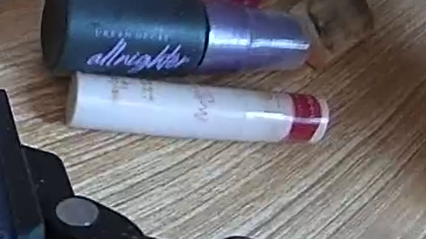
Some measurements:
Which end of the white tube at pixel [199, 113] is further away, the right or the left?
right
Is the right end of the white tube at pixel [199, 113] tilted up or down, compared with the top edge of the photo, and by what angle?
down by 5°
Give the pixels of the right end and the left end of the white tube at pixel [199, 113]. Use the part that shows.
[328, 122] and [68, 98]
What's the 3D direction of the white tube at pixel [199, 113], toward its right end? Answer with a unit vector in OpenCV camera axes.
(0.89, 0.10, 0.45)
